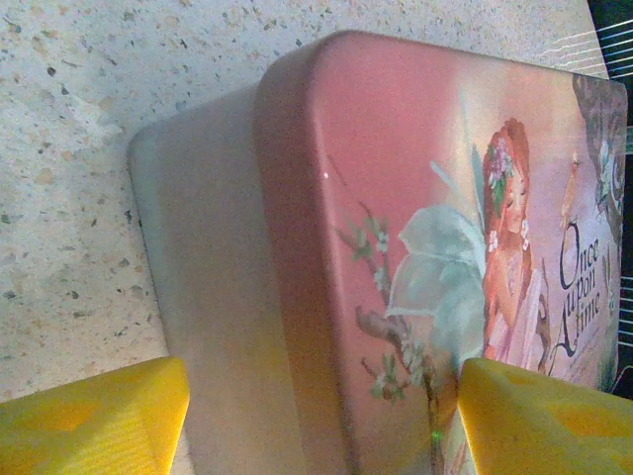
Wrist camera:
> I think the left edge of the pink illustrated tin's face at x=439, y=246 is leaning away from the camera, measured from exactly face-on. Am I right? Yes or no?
no
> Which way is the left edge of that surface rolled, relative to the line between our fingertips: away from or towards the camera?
towards
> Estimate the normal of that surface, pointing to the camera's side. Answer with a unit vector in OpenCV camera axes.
(0.67, 0.06, -0.74)
